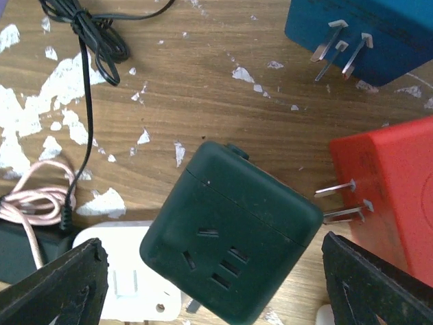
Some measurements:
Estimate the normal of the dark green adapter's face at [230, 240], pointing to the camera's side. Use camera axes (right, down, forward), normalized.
x=-0.12, y=0.03, z=-0.99
